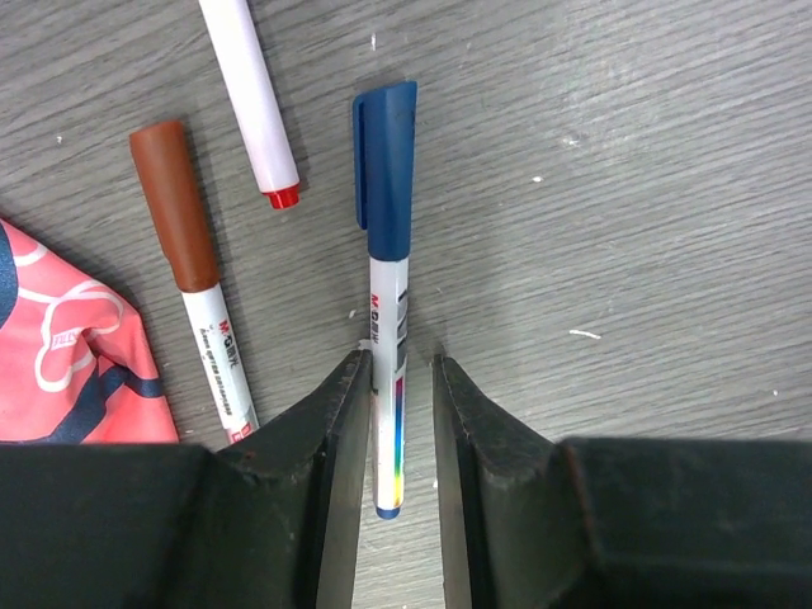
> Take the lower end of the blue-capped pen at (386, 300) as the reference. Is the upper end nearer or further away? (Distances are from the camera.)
nearer
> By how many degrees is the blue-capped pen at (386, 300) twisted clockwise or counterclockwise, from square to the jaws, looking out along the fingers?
0°
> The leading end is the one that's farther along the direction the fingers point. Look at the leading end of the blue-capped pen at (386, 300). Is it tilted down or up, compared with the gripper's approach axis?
up
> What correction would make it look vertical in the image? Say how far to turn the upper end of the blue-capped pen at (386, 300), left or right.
turn it right by 1°
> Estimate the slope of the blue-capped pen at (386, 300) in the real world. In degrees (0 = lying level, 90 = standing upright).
1°
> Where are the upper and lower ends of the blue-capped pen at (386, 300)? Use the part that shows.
(384, 81) and (389, 518)
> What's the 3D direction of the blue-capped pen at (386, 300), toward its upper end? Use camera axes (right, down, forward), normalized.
[0.01, -0.87, -0.49]
